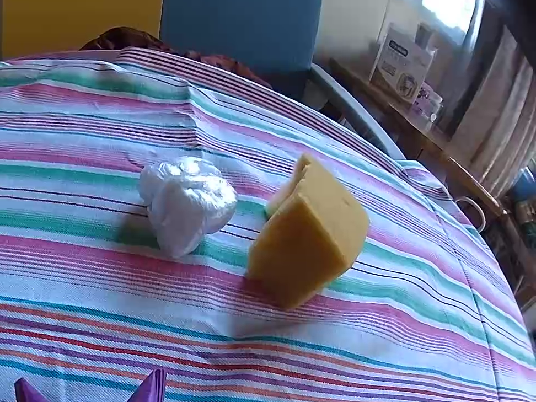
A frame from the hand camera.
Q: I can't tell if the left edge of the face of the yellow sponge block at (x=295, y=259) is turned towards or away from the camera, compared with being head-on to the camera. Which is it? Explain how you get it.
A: Normal (right, down, forward): (-0.44, 0.30, -0.85)
Result: Away
